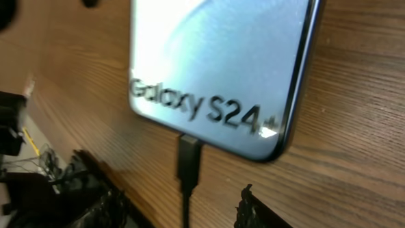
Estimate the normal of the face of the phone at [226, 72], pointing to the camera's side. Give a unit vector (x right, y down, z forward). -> x=-0.58, y=0.10, z=-0.80
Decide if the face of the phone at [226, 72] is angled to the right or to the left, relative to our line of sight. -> Left.
